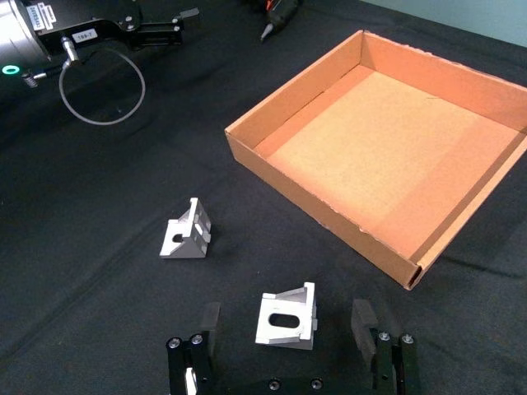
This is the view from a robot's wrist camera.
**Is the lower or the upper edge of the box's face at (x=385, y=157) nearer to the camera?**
Lower

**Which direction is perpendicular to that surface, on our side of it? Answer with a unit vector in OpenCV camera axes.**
x=-0.13, y=-0.56, z=-0.82

